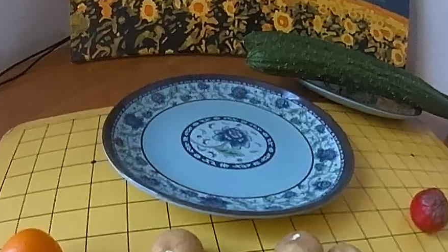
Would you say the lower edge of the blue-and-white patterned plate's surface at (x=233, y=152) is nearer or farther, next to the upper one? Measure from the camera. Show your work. Normal (right, down, forward): [0.10, -0.85, -0.51]
Result: nearer
